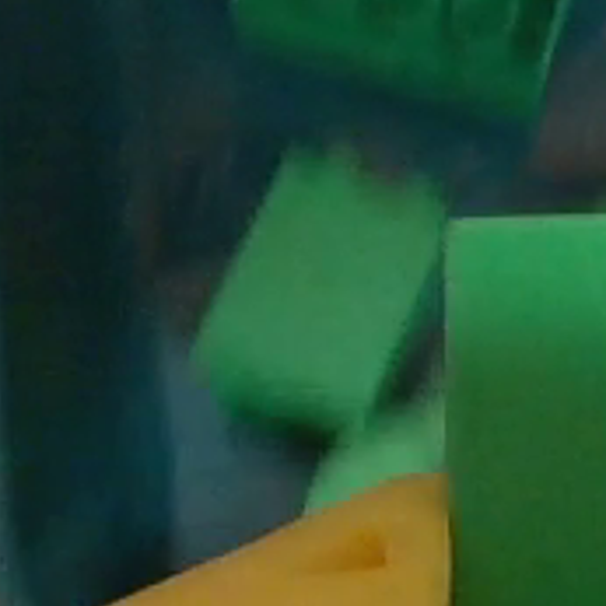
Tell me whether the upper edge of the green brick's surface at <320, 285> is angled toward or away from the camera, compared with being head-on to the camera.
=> away
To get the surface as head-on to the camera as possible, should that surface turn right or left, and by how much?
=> turn it 5° right
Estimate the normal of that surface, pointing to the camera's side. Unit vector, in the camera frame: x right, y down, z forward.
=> [-0.09, -0.30, -0.95]
